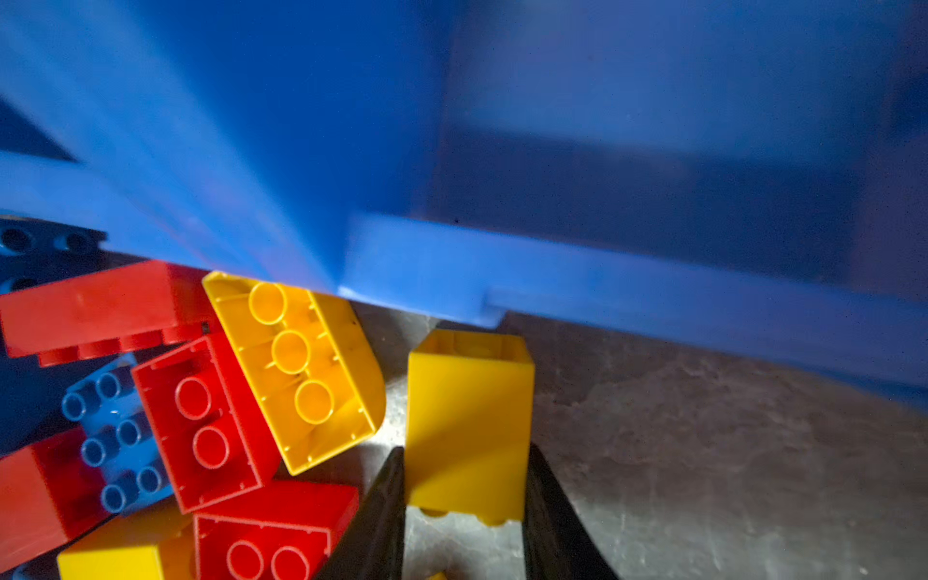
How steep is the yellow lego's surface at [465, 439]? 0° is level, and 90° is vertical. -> 3 degrees
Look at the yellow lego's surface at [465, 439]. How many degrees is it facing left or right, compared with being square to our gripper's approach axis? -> Left by 6 degrees
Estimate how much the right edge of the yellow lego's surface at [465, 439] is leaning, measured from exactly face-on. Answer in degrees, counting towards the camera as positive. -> 5
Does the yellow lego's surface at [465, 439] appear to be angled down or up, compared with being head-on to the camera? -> Down
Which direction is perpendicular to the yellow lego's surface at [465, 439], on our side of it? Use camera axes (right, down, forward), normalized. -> x=-0.08, y=0.10, z=-0.99
